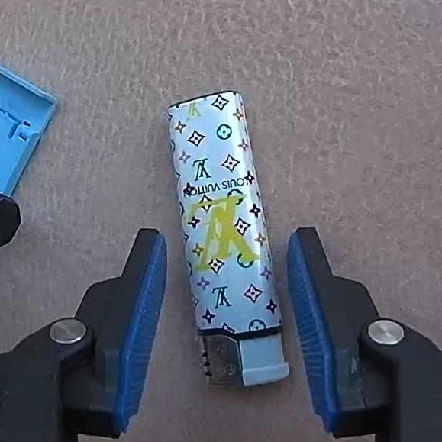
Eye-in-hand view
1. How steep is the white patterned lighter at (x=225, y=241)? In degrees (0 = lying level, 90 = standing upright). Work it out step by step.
Ends: upper (x=203, y=94); lower (x=249, y=386)
Axis, lower to upper (right, down, forward): x=-0.15, y=-0.98, z=0.11
Up: x=-0.27, y=-0.08, z=-0.96
Result: 1°
